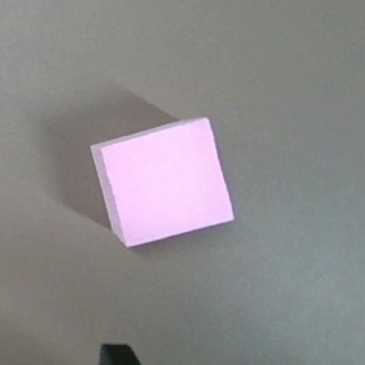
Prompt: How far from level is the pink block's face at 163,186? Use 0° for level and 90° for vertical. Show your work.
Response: Normal (right, down, forward): [0.25, 0.06, -0.97]
Up: [0.26, 0.09, -0.96]
Result: 2°

